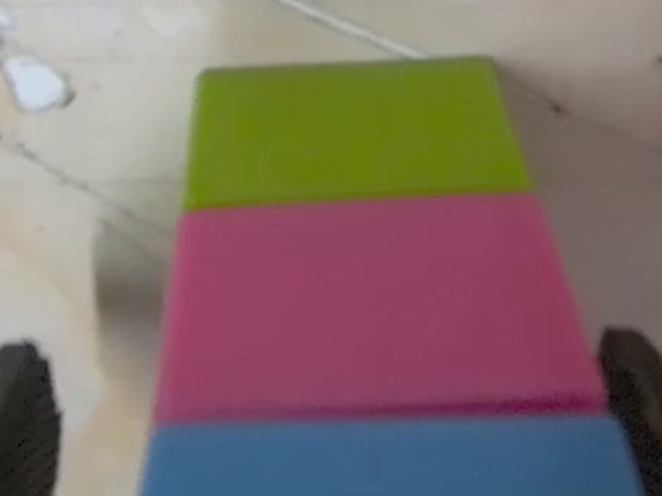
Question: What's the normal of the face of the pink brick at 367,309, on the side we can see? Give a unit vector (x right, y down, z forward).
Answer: (-0.01, -0.70, -0.71)

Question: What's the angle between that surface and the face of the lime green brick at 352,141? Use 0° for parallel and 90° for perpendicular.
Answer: 2°

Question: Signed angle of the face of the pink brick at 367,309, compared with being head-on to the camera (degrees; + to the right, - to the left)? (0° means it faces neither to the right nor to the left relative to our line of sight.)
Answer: 1

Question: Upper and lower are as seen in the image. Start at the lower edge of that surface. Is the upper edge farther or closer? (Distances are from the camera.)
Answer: Farther

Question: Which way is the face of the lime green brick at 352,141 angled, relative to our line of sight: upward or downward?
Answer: Up

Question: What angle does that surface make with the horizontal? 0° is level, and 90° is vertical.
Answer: 89°

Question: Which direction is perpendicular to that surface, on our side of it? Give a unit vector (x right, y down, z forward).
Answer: (-0.01, -0.73, -0.69)

